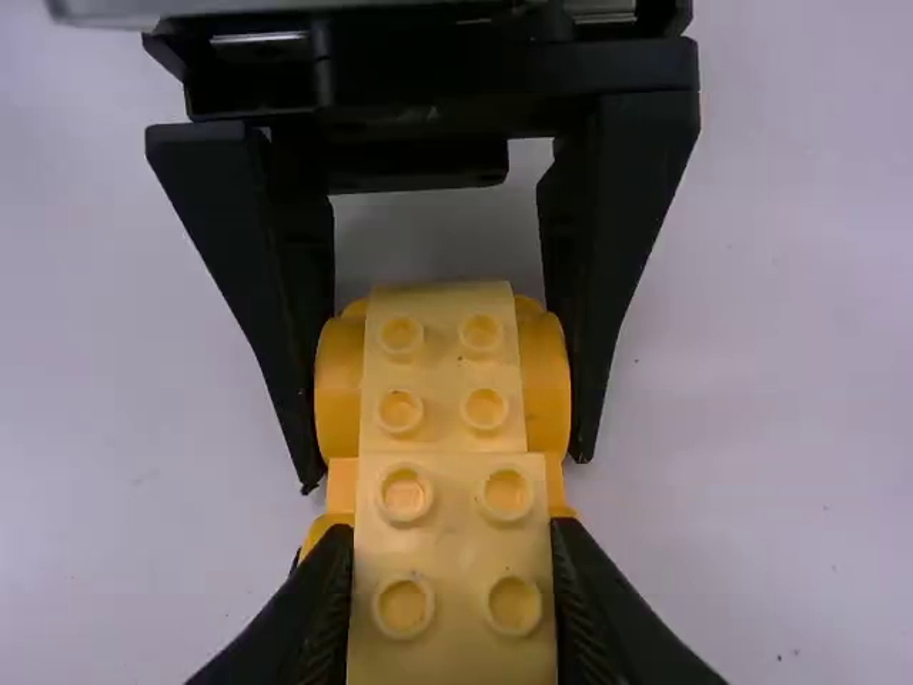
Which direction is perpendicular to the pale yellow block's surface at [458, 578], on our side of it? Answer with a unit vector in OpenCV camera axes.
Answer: x=-0.03, y=-0.41, z=-0.91
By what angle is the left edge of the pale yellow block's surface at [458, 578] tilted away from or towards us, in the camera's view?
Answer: away from us by 2°
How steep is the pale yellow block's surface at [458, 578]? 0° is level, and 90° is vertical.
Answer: 4°
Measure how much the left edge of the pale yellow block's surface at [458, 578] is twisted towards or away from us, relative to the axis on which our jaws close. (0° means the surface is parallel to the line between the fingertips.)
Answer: away from us by 1°
